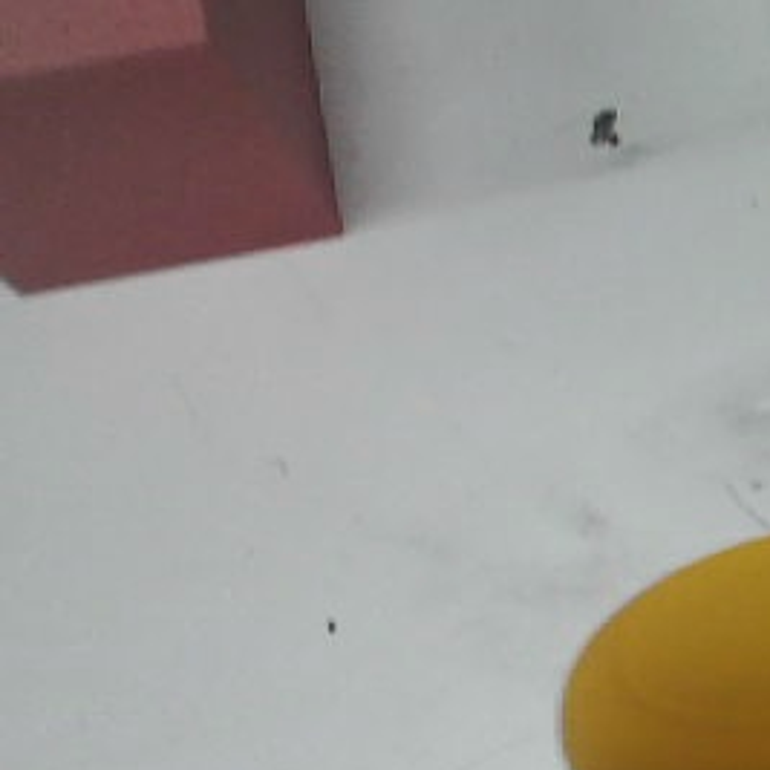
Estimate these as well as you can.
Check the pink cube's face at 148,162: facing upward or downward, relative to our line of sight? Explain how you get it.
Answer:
Normal (right, down, forward): x=0.13, y=0.90, z=-0.41
Result: down
